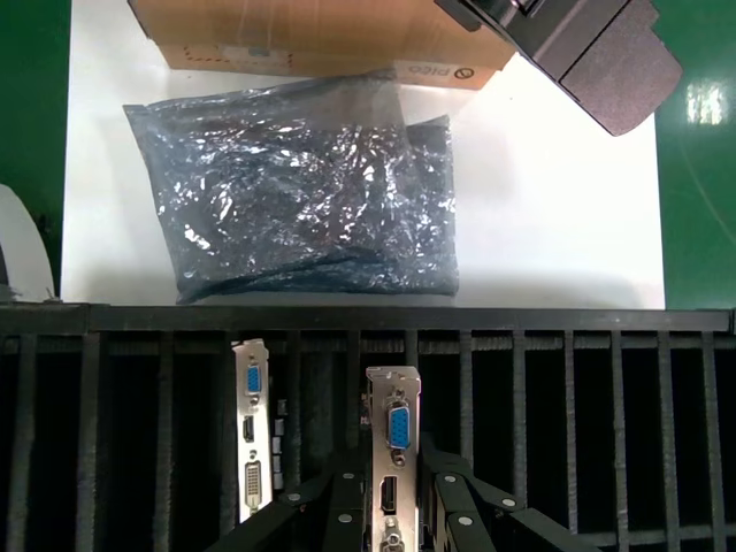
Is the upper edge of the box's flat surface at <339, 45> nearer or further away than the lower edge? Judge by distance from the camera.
Nearer.
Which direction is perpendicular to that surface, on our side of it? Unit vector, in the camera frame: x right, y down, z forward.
[0.01, 1.00, -0.04]
